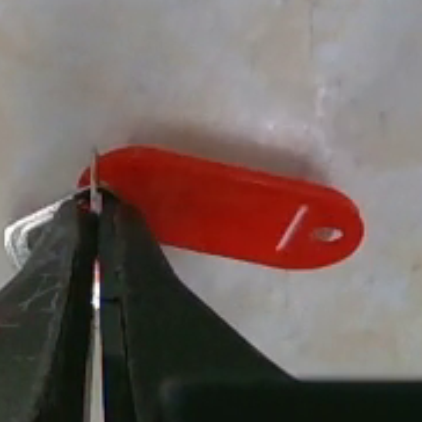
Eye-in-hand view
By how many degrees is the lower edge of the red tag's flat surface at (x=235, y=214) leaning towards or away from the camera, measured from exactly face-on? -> 24° away from the camera
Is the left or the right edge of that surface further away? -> the right edge
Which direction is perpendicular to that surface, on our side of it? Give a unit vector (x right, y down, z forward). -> x=0.12, y=0.40, z=-0.91
